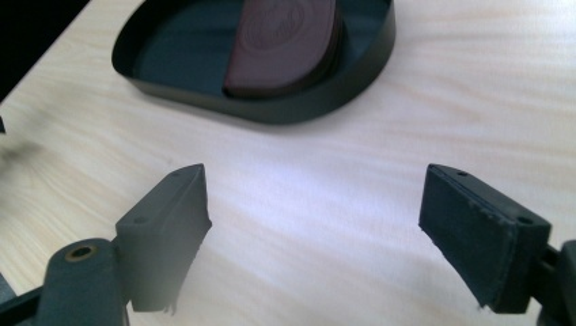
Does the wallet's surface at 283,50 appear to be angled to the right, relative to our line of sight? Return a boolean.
false
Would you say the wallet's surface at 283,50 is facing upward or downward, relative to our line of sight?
upward
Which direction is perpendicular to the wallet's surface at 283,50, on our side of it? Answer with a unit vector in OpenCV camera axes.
(-0.37, -0.33, -0.87)
